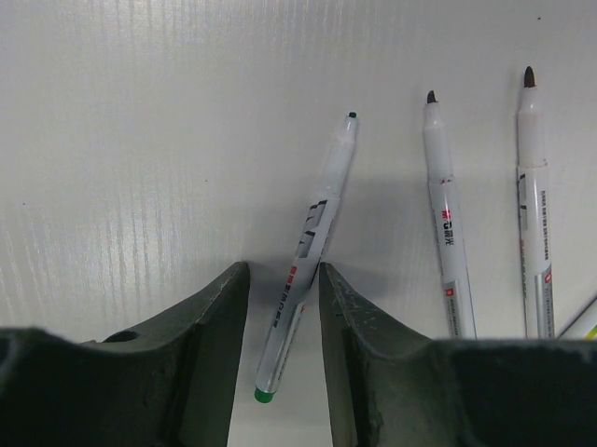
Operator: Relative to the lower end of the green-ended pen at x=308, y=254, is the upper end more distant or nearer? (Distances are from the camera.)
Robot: nearer
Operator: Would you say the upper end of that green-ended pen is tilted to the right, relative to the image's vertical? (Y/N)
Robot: Y
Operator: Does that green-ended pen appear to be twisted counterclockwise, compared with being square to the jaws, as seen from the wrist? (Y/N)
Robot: N
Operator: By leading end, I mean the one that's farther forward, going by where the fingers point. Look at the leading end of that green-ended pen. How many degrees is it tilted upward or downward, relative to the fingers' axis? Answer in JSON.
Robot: {"direction": "up", "degrees": 58}
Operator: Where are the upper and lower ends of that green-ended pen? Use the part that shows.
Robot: x=355, y=113 and x=260, y=401
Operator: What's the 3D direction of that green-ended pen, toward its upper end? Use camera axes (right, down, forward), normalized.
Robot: x=0.28, y=-0.91, z=-0.29
